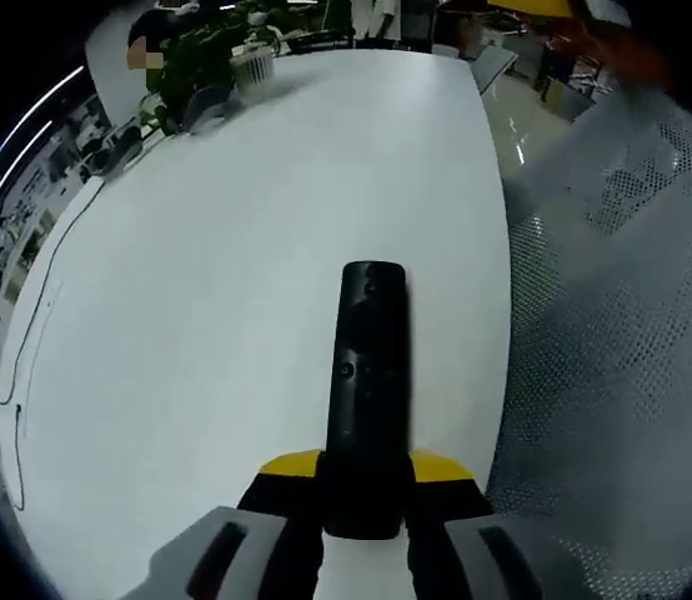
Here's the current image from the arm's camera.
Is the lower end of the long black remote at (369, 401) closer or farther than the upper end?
closer
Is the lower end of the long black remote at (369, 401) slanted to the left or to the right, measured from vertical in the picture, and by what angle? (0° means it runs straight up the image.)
left by 1°
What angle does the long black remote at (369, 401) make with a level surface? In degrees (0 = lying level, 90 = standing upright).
0°
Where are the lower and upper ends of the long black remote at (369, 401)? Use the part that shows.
(365, 538) and (372, 261)
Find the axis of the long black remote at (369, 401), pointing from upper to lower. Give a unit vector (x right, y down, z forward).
x=-0.06, y=0.87, z=-0.48
